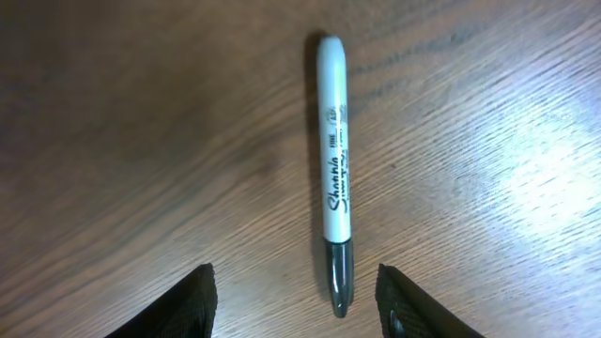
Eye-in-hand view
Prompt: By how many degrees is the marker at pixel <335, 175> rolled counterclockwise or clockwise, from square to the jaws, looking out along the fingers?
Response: 5 degrees counterclockwise

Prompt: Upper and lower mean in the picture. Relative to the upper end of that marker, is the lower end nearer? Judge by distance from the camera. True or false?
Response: false

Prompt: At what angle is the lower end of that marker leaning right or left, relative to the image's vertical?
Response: 2 degrees right

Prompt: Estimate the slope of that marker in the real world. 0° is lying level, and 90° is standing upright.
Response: 0 degrees

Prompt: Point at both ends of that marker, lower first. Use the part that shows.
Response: <341, 317> and <330, 36>

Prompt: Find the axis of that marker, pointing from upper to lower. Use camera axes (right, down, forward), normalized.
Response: x=0.08, y=0.93, z=0.36

